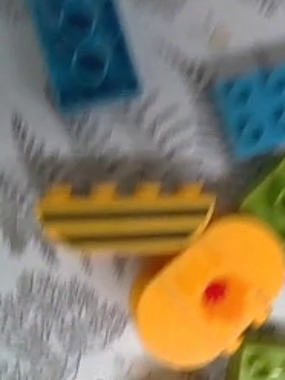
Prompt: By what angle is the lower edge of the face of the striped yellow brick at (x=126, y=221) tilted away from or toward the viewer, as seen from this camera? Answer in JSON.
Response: {"direction": "away", "degrees": 4}

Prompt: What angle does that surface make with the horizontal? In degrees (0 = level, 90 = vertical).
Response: 1°

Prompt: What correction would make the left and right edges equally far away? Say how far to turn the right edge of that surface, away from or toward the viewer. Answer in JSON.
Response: {"turn": "toward", "degrees": 3}

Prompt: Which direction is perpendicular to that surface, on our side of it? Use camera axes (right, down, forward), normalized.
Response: [0.09, 0.02, -1.00]

